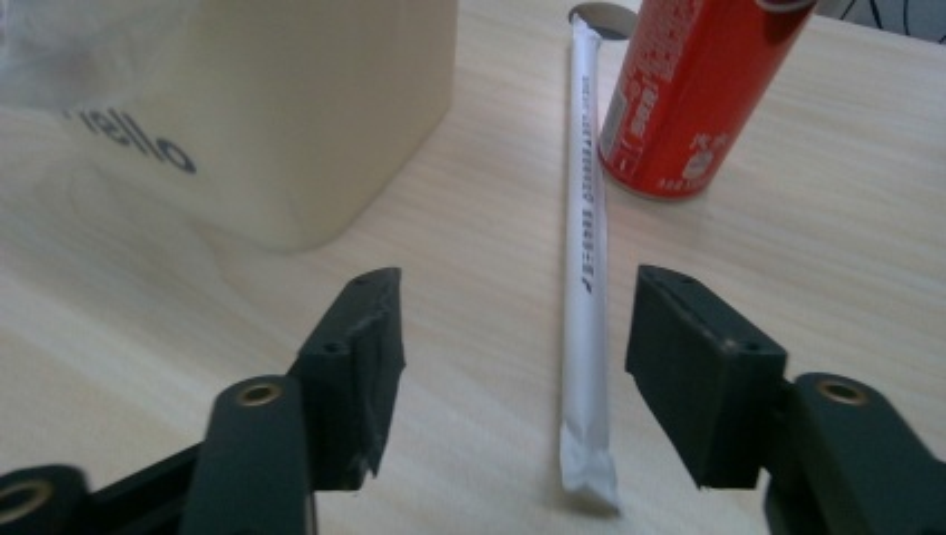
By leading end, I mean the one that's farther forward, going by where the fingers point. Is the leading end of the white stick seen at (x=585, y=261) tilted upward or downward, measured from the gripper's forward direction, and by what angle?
upward by 38°
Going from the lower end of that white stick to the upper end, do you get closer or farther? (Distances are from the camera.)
farther
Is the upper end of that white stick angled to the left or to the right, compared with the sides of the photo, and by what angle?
0°
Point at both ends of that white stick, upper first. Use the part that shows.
(x=582, y=15) and (x=586, y=506)
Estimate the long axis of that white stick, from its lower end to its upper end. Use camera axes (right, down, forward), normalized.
[0.12, -0.82, 0.55]
